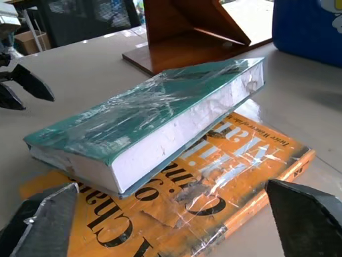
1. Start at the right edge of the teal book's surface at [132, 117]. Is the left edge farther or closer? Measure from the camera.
Farther
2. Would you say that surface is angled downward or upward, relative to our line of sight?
Upward
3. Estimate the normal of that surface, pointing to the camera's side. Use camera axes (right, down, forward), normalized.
[-0.25, -0.89, -0.37]
